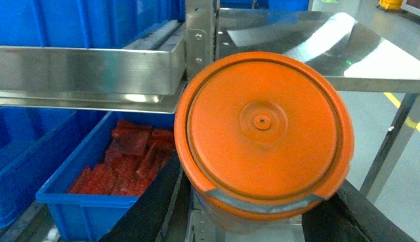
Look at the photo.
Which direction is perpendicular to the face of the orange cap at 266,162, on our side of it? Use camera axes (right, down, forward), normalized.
[-0.03, -0.11, -0.99]
